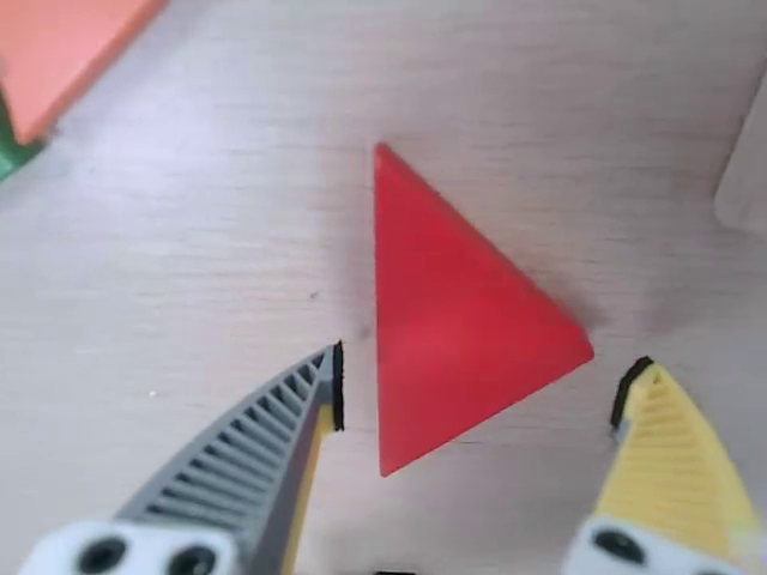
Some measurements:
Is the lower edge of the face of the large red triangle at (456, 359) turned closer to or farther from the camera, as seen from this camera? Farther.
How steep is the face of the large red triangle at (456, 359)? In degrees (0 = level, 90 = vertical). 8 deg.
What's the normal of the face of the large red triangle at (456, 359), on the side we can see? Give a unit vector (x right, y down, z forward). (-0.11, 0.53, -0.84)
